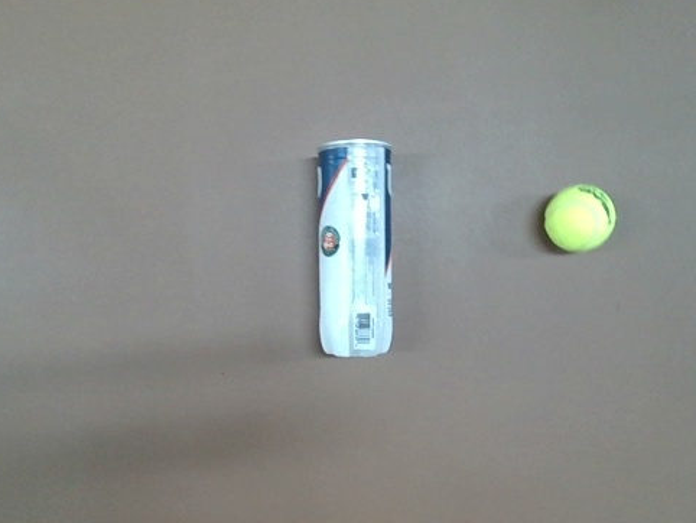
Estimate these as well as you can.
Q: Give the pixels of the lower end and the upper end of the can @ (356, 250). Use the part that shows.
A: (357, 356) and (355, 139)
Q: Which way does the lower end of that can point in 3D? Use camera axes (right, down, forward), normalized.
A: x=0.01, y=1.00, z=-0.02
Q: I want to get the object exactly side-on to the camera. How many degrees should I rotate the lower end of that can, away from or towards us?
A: turn it away from us by 2 deg
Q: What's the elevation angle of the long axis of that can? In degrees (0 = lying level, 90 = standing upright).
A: 2 deg
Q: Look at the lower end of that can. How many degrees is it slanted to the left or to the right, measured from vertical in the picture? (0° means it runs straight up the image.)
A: 0 deg
